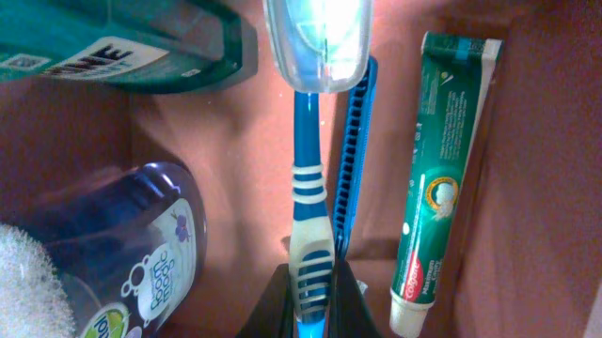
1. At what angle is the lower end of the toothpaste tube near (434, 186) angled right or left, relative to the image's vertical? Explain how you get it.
Ends: lower (402, 336); upper (465, 33)
Result: left by 12 degrees
